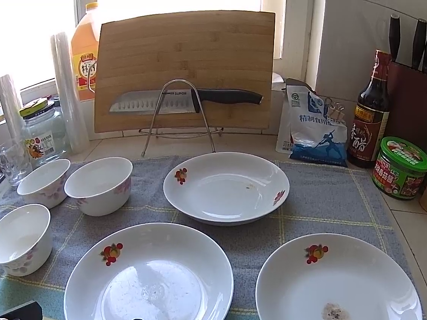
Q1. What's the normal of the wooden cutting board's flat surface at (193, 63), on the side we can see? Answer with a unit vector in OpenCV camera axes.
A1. (-0.09, 0.09, -0.99)

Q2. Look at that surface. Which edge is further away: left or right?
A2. left

